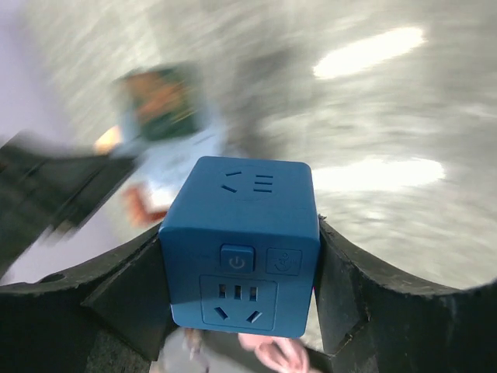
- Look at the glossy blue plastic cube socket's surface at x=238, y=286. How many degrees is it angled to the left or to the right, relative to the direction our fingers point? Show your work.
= Normal (right, down, forward): [-0.14, 0.43, -0.89]
Fingers: [0.02, -0.77, 0.64]
Result: 7° left
